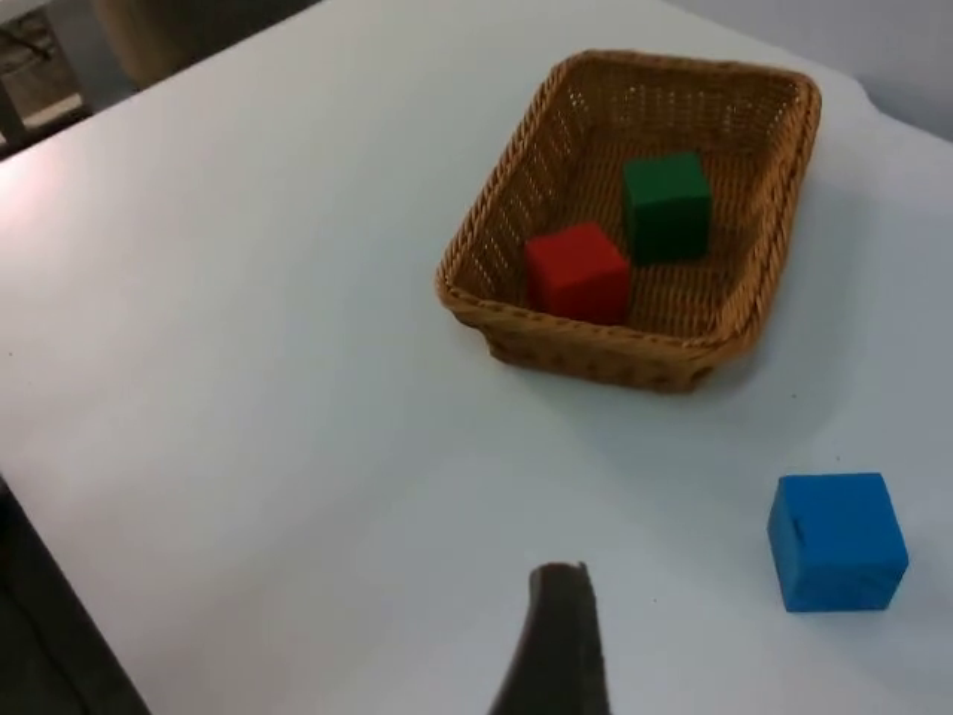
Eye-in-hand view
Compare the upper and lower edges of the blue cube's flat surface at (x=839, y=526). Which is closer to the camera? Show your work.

Normal (right, down, forward): x=-0.10, y=-0.67, z=-0.74
Result: lower

